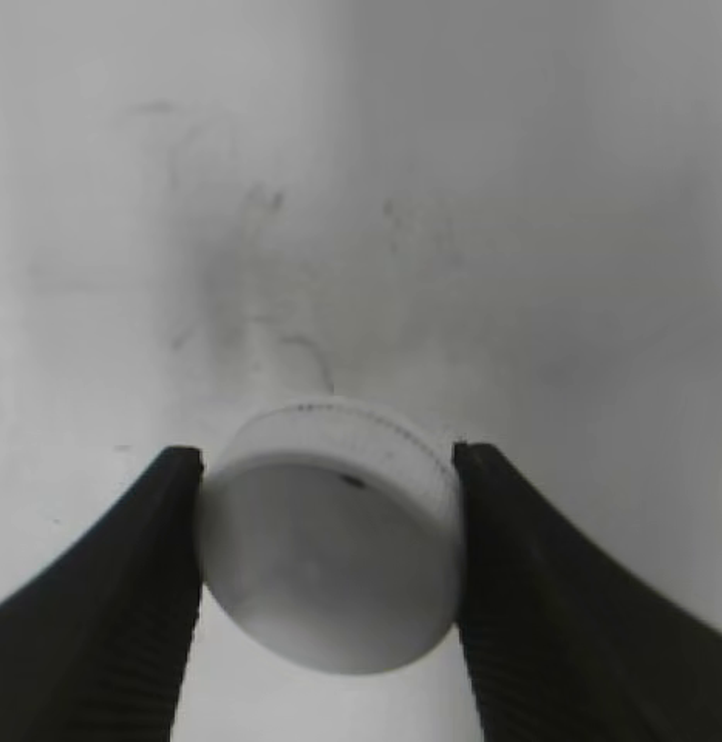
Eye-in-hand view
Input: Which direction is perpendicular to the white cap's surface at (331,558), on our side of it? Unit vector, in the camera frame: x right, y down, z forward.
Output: (-0.19, 0.32, -0.93)
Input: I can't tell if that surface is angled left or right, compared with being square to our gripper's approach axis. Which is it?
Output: left
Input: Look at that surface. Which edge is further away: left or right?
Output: left
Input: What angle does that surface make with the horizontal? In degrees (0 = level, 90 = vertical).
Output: 9°
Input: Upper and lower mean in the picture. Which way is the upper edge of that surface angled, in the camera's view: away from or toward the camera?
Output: toward
